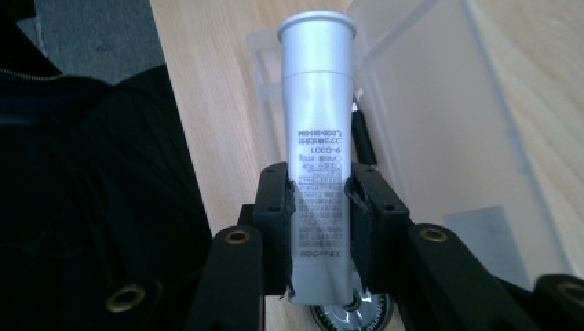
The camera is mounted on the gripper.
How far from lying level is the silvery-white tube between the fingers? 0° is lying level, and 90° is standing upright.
10 degrees
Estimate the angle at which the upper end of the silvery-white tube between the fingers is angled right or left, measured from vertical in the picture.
2 degrees left
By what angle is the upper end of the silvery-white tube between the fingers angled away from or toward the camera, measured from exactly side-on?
3 degrees away
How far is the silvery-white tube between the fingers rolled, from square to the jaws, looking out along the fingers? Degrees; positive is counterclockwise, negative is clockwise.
2
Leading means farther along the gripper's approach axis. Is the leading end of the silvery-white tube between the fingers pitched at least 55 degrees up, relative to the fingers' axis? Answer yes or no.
yes
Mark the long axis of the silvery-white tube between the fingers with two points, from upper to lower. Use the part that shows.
(313, 11) and (323, 304)
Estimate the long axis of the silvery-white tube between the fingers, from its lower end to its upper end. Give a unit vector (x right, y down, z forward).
(-0.03, -1.00, 0.02)
